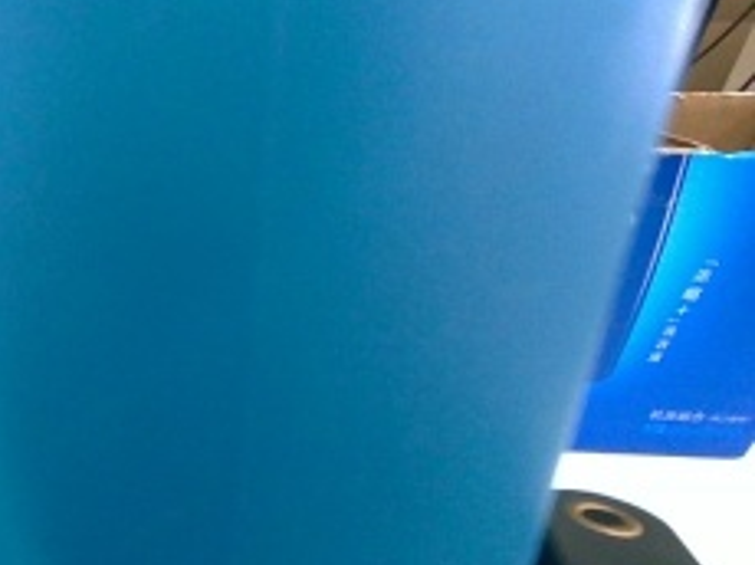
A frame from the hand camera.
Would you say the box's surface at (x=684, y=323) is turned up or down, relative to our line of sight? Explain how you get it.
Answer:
Normal (right, down, forward): [0.25, 0.50, -0.83]
Result: down
